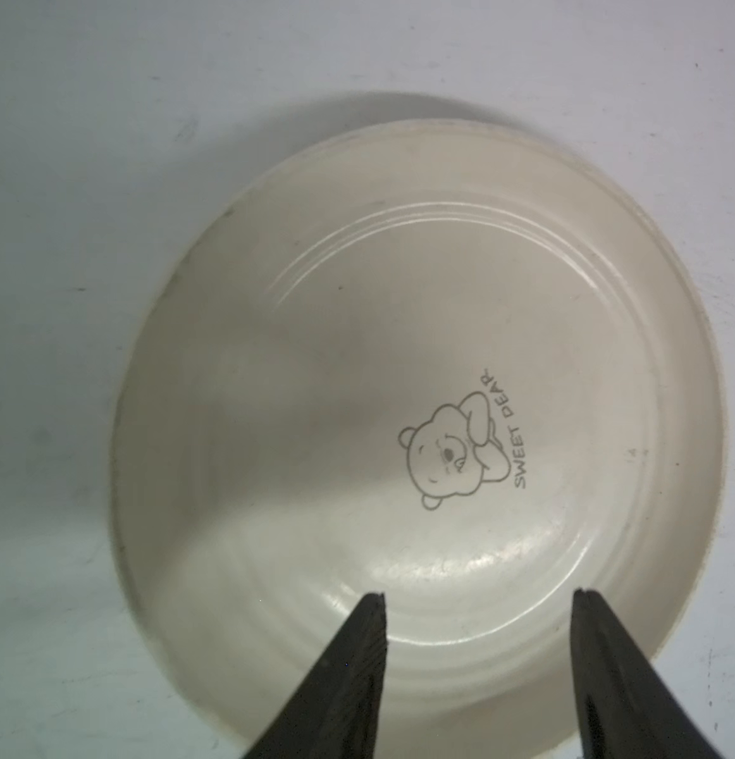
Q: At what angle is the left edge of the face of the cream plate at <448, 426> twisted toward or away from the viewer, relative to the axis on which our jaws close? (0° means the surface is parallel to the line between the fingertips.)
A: 17° toward
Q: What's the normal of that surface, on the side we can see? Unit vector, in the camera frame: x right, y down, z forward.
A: [0.03, 0.05, -1.00]
